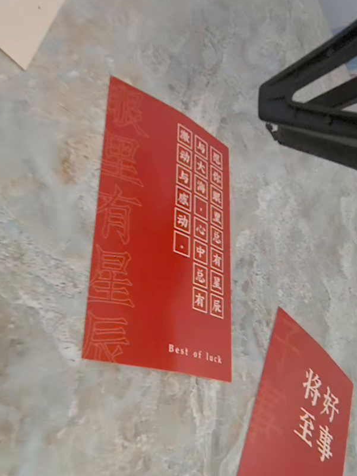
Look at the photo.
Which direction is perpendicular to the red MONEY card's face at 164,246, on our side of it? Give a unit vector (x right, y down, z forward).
[0.65, -0.29, -0.70]
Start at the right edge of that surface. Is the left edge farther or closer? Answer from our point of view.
Closer
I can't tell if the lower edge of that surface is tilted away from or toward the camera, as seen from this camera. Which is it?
Toward
